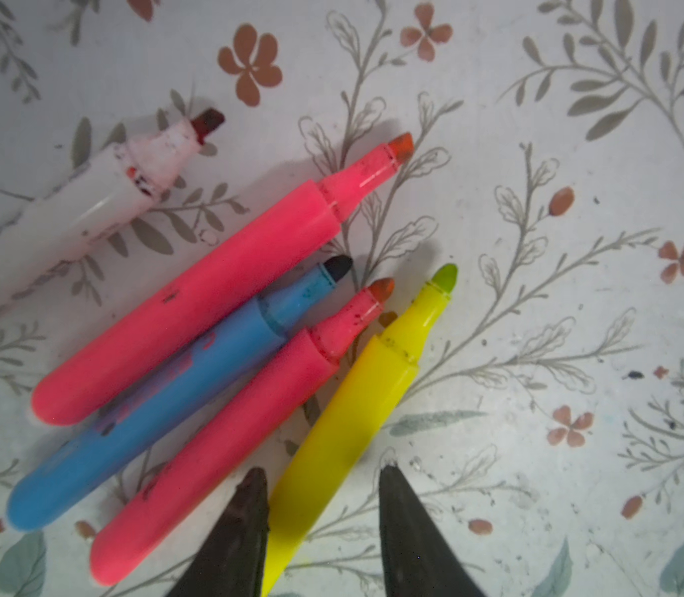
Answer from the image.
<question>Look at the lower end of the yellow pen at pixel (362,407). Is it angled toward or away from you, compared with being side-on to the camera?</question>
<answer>away</answer>
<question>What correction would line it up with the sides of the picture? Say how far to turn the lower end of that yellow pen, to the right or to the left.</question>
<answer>turn it right by 33°</answer>
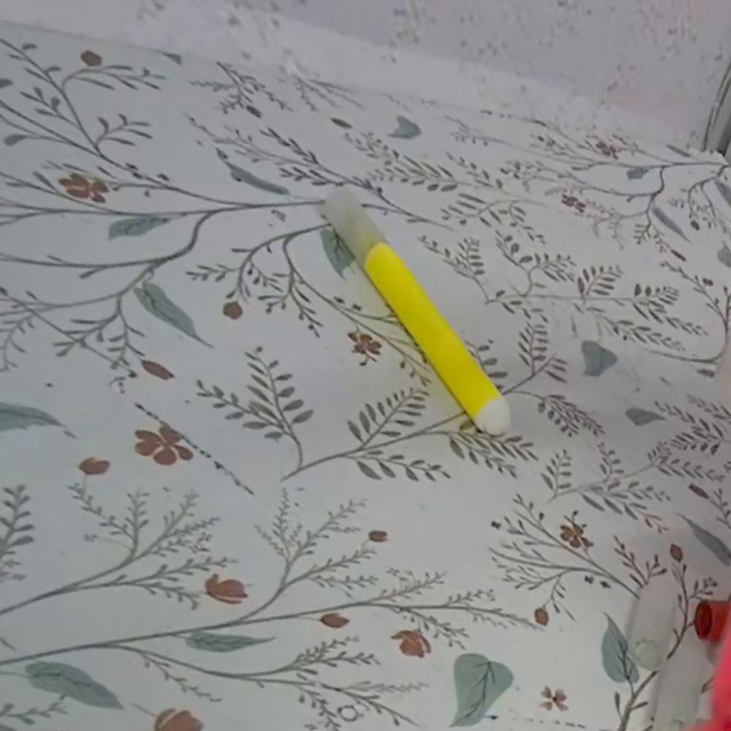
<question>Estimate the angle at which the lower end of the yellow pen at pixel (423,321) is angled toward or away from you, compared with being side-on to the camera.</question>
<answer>toward by 46°</answer>
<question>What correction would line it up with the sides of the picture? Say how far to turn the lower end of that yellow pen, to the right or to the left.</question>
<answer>turn it left by 36°</answer>
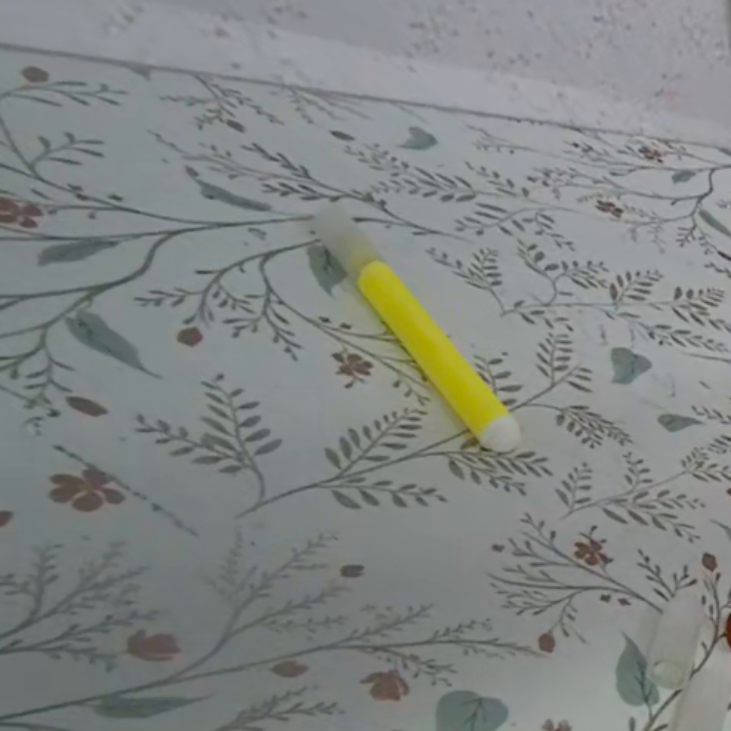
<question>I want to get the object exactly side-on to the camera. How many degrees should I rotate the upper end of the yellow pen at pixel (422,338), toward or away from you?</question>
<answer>turn it toward me by 45°</answer>
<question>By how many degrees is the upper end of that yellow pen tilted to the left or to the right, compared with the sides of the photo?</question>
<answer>left by 39°</answer>
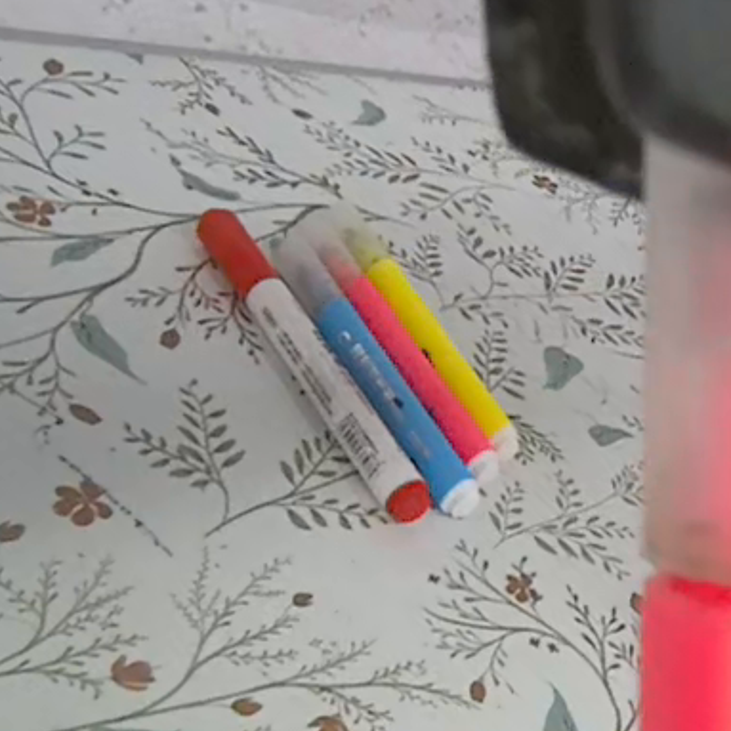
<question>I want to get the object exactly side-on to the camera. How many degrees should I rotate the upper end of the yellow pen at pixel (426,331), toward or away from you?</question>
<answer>turn it toward me by 36°</answer>
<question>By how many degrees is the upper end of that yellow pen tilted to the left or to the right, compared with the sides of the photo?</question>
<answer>left by 36°</answer>
